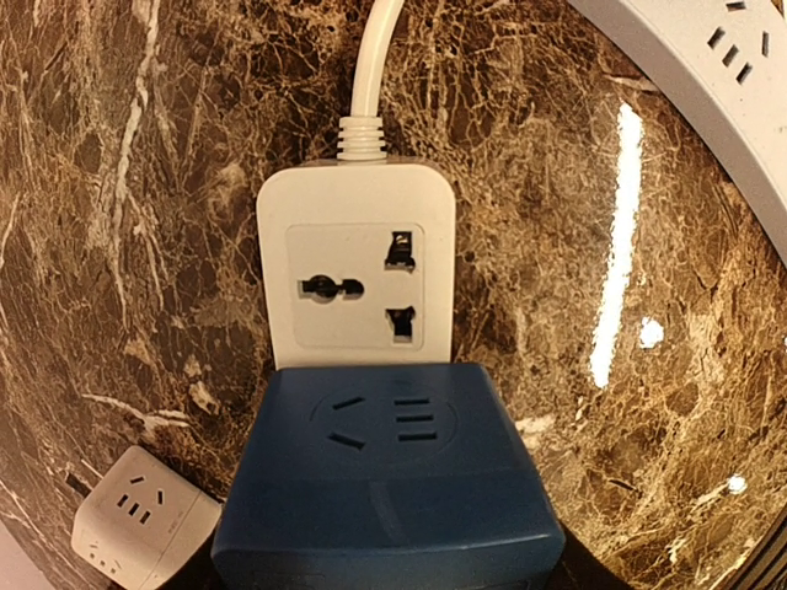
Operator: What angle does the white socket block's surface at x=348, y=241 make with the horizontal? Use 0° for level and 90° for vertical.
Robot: 3 degrees.
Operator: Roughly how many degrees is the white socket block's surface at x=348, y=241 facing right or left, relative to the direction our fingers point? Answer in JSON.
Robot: {"direction": "left", "degrees": 3}
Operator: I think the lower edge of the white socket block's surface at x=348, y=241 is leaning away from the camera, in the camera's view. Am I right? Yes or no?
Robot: Yes.
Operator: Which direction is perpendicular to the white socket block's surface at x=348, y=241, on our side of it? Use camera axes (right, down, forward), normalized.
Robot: [-0.04, 0.36, -0.93]
